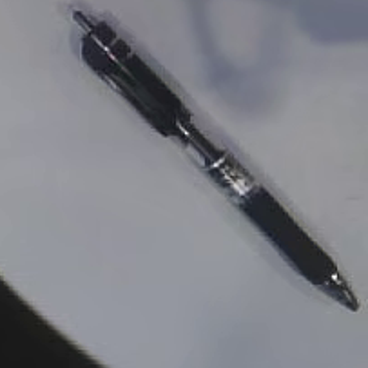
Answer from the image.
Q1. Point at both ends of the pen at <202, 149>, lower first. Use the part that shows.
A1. <355, 309> and <70, 12>

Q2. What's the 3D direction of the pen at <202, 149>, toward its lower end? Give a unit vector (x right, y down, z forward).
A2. x=0.63, y=0.71, z=0.31

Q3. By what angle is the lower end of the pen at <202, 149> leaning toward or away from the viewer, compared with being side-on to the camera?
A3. 18 degrees away from the viewer

